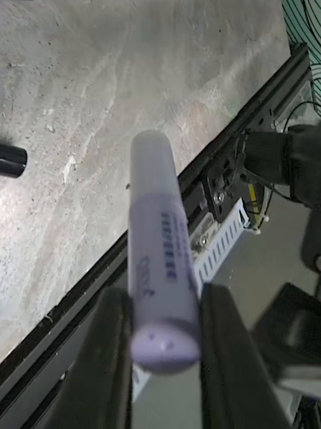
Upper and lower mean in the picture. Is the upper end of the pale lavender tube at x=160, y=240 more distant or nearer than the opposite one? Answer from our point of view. More distant.
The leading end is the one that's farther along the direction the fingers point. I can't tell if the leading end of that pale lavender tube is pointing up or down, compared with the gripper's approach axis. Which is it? Down.
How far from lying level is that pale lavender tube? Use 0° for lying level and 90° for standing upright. 39°.
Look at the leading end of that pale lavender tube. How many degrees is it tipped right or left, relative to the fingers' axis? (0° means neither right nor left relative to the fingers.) 3° left.
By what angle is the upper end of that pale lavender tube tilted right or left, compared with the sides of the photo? 3° left.
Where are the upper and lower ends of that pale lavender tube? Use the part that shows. x=153, y=130 and x=167, y=373
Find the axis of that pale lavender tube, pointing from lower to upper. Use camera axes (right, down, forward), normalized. [-0.04, -0.56, 0.83]
